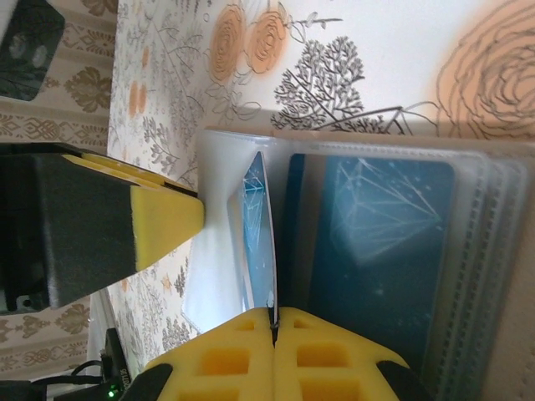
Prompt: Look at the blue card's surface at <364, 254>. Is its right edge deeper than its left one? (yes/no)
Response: No

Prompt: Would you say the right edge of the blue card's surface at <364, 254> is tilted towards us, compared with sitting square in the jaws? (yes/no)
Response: Yes

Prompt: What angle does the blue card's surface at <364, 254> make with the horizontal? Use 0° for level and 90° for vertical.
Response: 3 degrees

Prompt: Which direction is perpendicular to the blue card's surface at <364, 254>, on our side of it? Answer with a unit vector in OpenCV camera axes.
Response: (-0.80, 0.03, -0.59)

